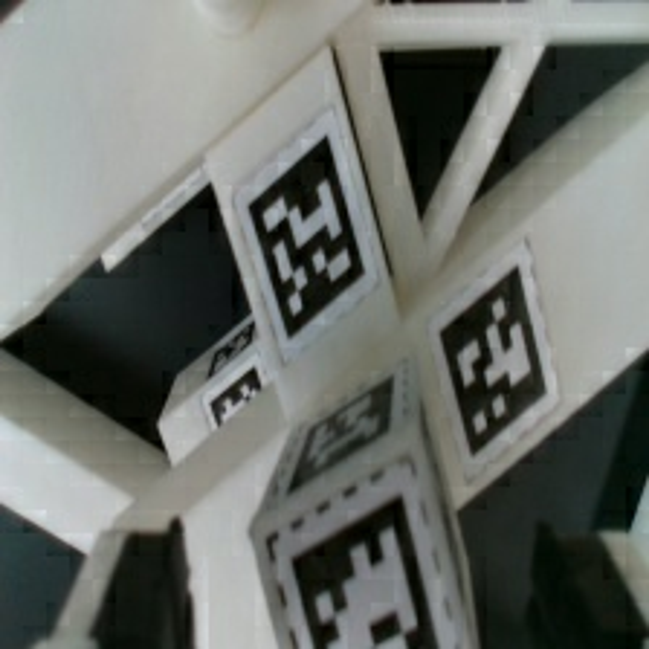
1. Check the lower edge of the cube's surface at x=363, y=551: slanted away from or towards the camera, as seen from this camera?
Away.
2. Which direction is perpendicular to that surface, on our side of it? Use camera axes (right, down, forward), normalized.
x=-0.04, y=0.22, z=-0.97
